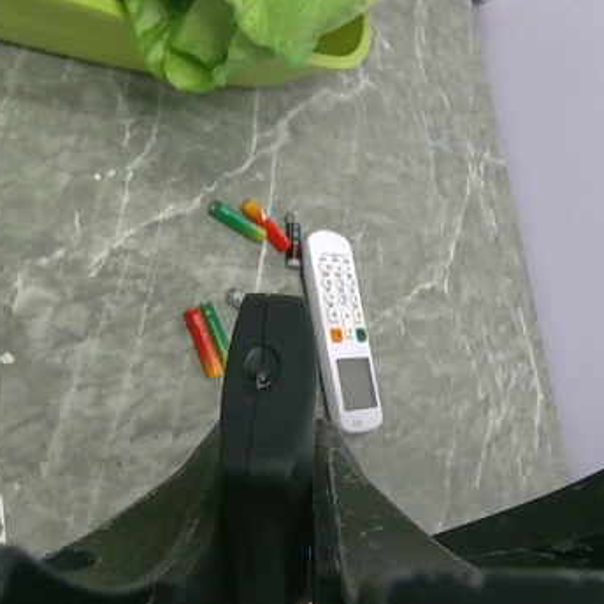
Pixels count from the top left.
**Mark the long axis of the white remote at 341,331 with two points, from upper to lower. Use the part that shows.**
321,230 and 361,432

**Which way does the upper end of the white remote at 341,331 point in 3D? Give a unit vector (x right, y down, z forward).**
[-0.19, -0.97, 0.14]

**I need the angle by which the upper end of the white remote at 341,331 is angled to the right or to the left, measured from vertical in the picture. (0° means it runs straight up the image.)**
Left by 11°

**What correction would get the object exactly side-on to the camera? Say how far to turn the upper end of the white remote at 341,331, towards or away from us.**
Turn it towards us by 5°

